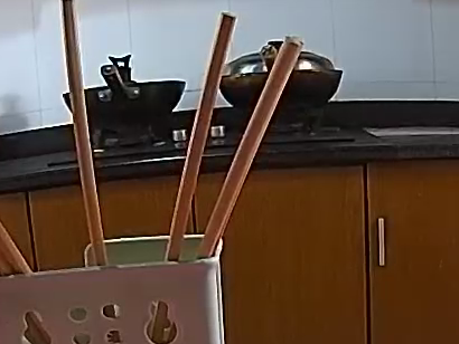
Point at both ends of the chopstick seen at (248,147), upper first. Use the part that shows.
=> (296,38) and (203,257)
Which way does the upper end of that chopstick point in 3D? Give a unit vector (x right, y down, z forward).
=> (0.35, -0.88, -0.33)
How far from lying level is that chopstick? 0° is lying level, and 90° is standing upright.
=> 62 degrees
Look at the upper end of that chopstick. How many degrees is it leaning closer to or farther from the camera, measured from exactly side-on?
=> closer by 17 degrees
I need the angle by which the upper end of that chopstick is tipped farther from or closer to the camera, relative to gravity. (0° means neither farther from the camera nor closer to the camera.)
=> closer by 16 degrees
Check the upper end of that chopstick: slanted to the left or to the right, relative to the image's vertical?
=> right
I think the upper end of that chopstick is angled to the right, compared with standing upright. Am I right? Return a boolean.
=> true
